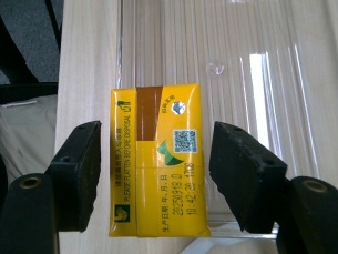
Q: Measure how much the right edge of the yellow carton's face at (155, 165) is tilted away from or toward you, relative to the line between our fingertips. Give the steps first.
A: Normal (right, down, forward): [0.02, -0.19, -0.98]
Line between the fingertips: [0.99, 0.00, 0.15]
Result: 7 degrees toward
